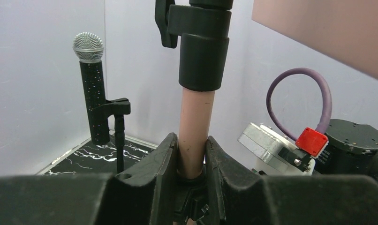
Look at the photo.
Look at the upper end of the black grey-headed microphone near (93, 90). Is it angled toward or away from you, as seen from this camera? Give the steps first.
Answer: Ends: upper (87, 32); lower (99, 145)
Axis, lower to upper (right, down, forward): (0.09, -0.90, -0.42)
Result: Toward me.
